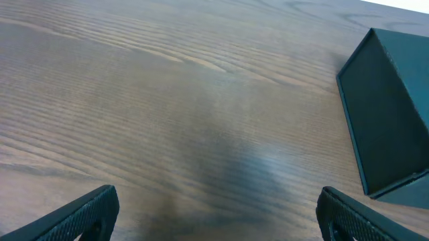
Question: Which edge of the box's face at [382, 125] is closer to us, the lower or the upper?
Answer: Lower.

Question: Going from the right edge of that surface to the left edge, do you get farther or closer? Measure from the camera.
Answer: Farther.

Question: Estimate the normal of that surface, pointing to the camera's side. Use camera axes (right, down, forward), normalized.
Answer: (-0.98, -0.17, 0.04)

